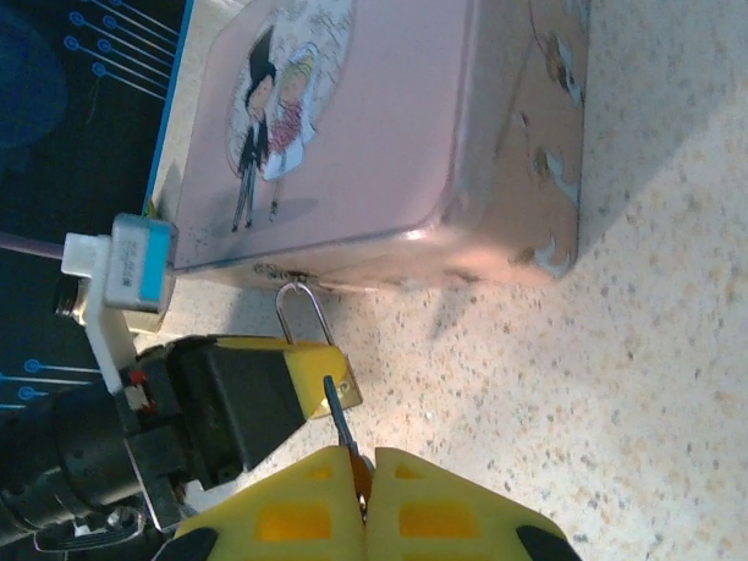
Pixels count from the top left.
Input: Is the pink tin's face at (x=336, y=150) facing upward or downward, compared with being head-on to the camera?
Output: Up.
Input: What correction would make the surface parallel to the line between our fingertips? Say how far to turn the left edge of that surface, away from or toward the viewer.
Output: Turn it toward the viewer by 46°.
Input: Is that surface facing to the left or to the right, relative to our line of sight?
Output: Left.
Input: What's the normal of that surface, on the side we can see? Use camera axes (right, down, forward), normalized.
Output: x=-0.71, y=-0.21, z=-0.67
